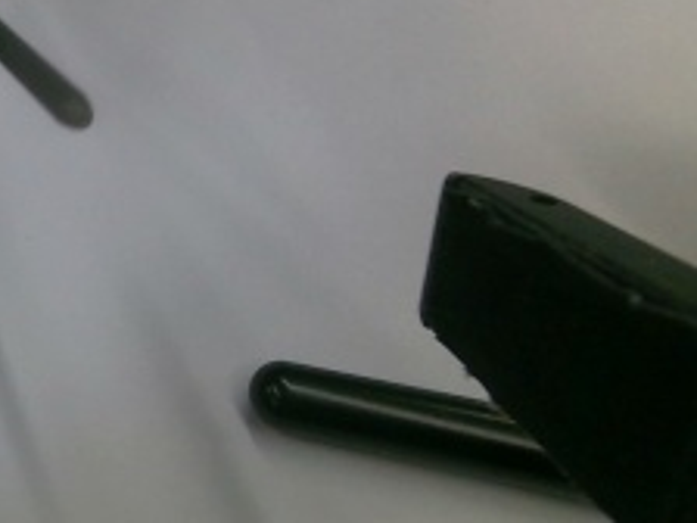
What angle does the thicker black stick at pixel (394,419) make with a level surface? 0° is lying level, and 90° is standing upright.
1°

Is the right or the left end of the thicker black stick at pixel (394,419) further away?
right

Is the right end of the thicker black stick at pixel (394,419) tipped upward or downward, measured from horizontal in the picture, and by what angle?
12° down

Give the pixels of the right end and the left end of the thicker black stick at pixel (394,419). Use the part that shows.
(570,456) and (250,389)

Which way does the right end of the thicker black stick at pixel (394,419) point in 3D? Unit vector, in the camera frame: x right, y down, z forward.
(0.97, 0.13, 0.19)

